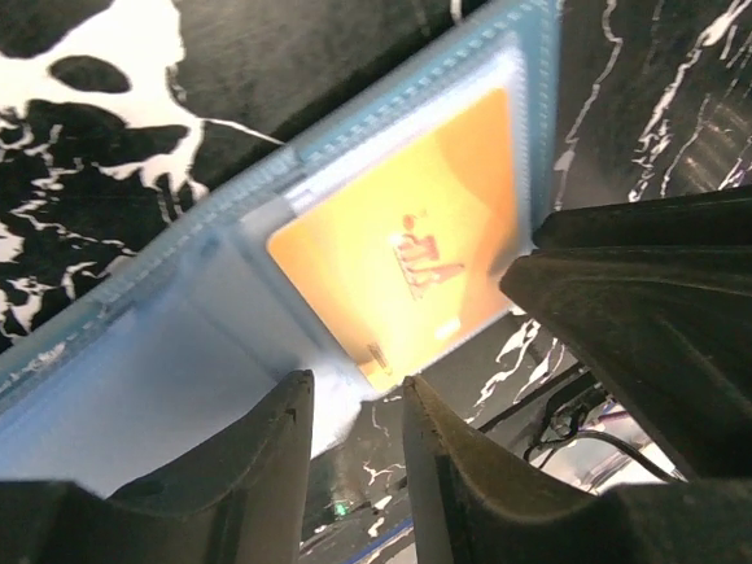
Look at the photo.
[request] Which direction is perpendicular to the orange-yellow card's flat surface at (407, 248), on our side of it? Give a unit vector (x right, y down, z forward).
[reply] x=0.53, y=0.64, z=-0.56
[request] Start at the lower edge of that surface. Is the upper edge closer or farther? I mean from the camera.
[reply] closer
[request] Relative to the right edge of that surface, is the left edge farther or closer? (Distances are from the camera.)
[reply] closer
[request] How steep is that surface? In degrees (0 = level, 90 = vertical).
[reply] 3°
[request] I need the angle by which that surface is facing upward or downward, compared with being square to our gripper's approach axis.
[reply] down by 1°
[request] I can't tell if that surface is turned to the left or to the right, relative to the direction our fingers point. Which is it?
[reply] right
